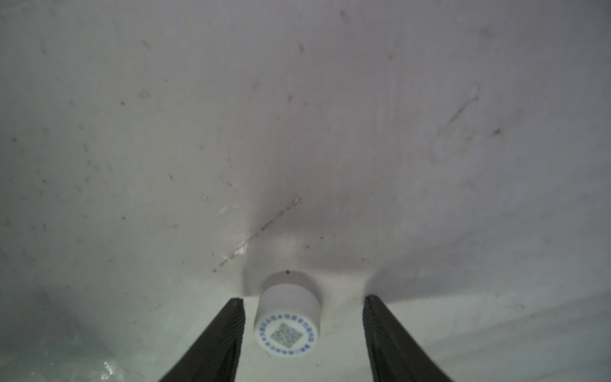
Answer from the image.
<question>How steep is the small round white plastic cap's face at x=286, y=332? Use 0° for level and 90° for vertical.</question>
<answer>3°</answer>
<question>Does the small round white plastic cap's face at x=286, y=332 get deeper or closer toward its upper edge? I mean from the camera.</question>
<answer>closer</answer>
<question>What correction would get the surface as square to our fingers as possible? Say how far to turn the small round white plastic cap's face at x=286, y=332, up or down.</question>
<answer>turn it down by 7°</answer>
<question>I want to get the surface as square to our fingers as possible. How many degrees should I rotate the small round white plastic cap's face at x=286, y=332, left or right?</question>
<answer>turn it right by 2°</answer>
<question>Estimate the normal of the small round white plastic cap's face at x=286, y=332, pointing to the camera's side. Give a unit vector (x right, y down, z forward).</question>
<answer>(-0.03, 0.34, -0.94)</answer>
